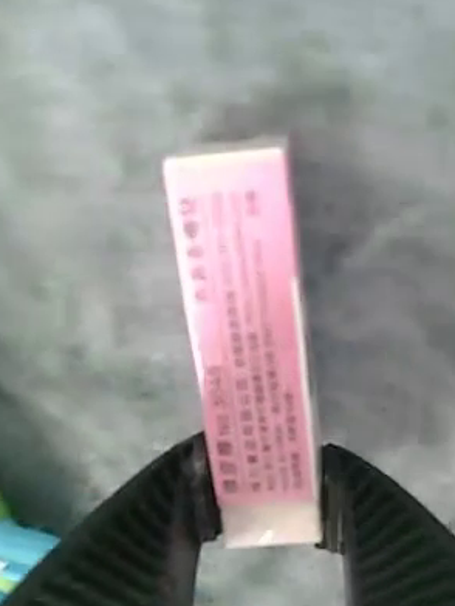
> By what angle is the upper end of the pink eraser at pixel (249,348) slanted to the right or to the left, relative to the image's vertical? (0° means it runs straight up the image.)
Left by 9°
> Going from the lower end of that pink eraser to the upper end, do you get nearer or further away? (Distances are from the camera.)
Nearer
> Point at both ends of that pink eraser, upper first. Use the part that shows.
(216,144) and (280,549)
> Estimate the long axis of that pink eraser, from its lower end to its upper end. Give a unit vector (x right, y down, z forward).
x=-0.15, y=-0.94, z=-0.32
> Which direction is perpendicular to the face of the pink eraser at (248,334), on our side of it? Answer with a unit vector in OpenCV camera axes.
x=-0.14, y=0.34, z=-0.93
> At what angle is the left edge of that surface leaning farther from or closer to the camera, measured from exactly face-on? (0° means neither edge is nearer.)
Farther by 7°
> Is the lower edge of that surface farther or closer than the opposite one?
Farther
